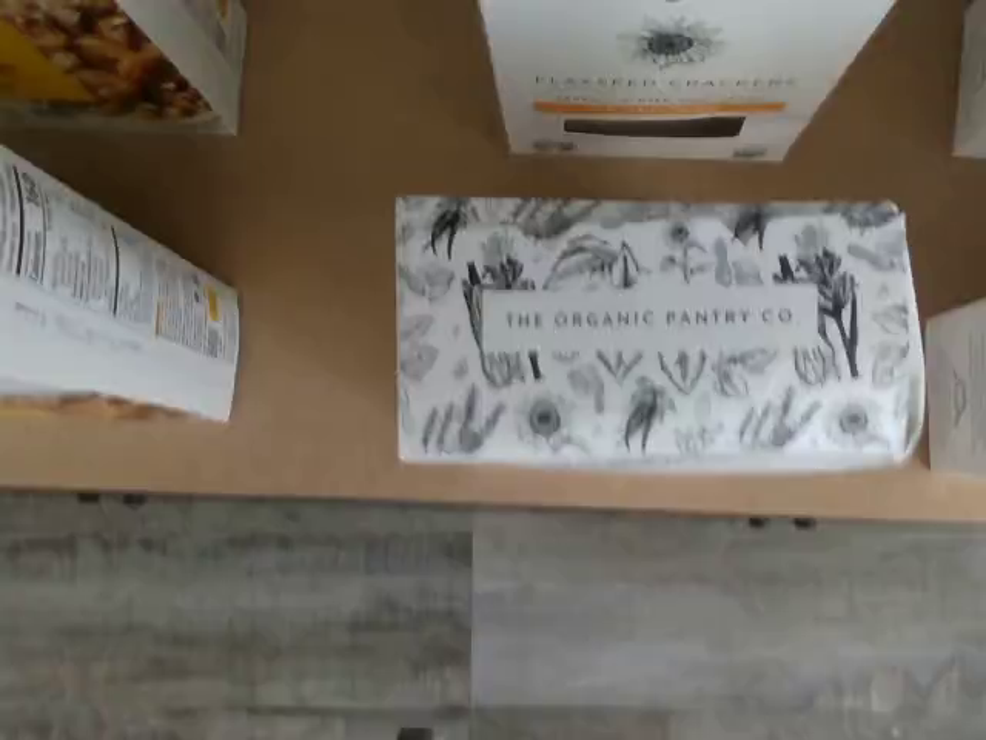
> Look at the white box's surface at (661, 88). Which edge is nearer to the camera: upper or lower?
upper
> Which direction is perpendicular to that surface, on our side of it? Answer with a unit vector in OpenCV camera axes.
(-0.04, 0.99, -0.10)
